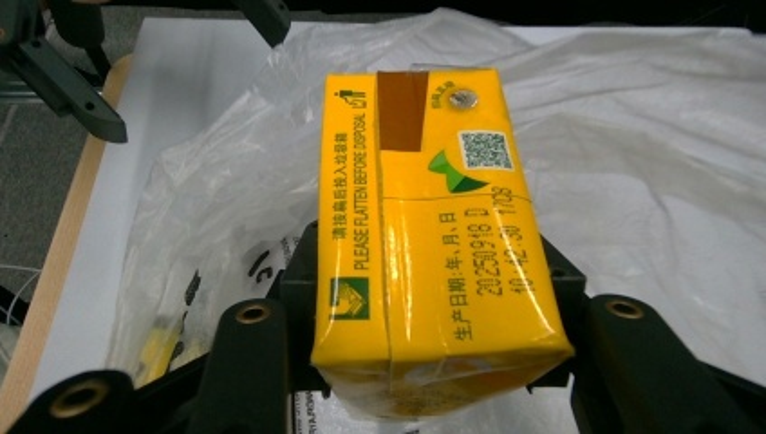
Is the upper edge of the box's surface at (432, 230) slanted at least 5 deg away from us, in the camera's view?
yes
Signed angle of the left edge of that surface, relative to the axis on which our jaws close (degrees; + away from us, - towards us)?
3
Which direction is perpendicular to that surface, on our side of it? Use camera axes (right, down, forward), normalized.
(-0.04, -0.48, -0.88)
